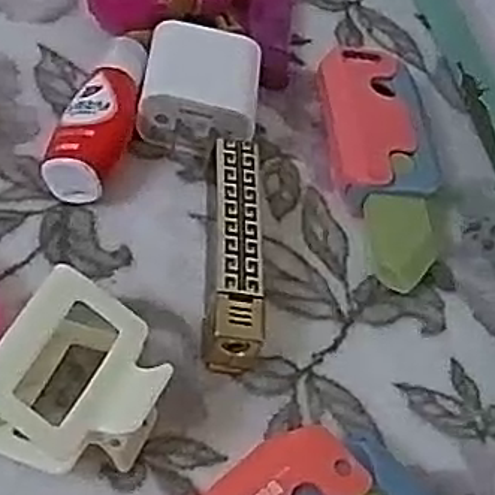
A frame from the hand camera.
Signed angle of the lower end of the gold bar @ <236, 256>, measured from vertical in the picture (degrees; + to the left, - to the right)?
0
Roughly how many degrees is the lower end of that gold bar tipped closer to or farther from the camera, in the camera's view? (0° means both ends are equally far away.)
34° closer to the camera
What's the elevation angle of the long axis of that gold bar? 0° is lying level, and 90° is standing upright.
4°
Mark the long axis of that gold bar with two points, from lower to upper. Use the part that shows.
<234, 374> and <234, 138>
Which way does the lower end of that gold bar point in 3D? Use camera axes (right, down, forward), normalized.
(0.00, 0.83, -0.55)
